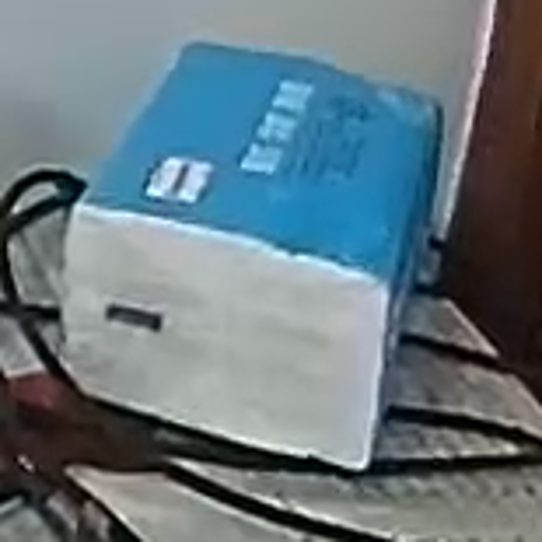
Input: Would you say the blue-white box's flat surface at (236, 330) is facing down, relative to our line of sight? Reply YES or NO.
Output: YES
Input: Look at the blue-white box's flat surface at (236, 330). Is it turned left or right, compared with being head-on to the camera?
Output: left
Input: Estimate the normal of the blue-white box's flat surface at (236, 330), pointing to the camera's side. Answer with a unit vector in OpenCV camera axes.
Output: [-0.16, 0.35, -0.92]
